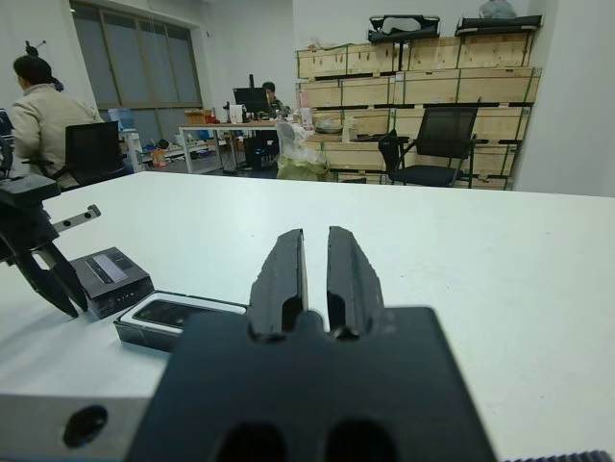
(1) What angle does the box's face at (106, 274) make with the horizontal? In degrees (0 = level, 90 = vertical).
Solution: 2°
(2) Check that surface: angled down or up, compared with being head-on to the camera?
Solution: up
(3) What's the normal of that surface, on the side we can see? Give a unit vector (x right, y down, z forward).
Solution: x=-0.01, y=-0.91, z=-0.41
